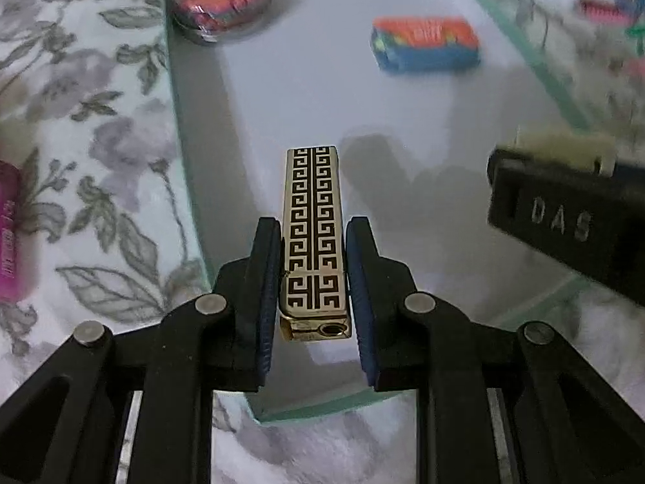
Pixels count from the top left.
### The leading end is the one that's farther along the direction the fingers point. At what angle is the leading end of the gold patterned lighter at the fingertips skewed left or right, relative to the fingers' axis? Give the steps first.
Ends: upper [314, 146]; lower [315, 341]
Axis, lower to upper (right, down, forward): x=-0.02, y=-0.81, z=0.58
Fingers: x=-0.04, y=-0.53, z=0.85
Result: 1° right

